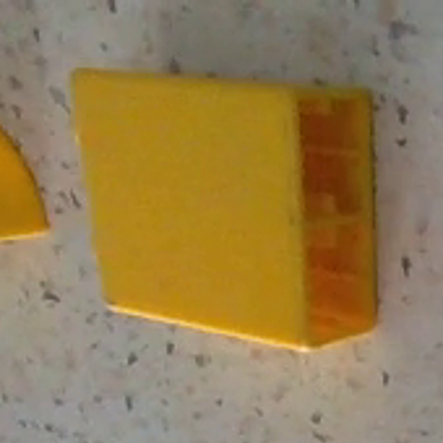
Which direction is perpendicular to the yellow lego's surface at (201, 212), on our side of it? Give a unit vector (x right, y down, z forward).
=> [-0.70, 0.12, -0.70]
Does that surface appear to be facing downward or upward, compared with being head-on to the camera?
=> Downward
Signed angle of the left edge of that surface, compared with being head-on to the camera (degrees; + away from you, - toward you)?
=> 46
